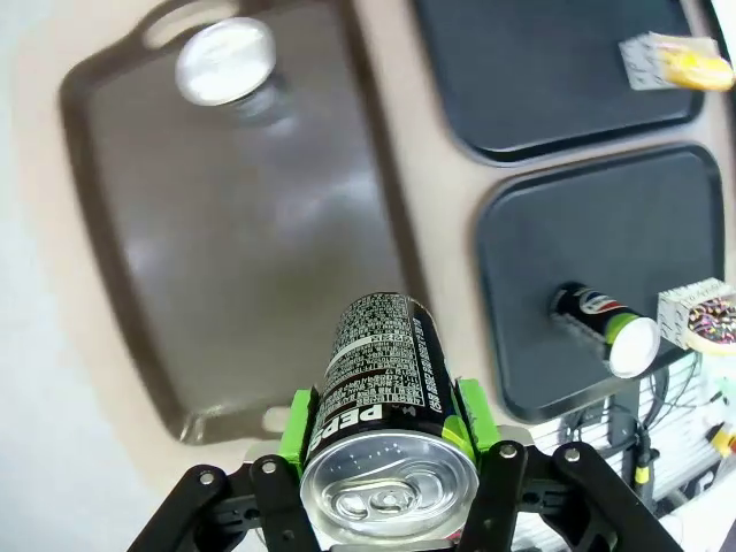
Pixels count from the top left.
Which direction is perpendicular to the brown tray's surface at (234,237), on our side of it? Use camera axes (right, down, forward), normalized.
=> (0.06, 0.24, -0.97)
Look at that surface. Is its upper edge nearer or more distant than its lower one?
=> nearer
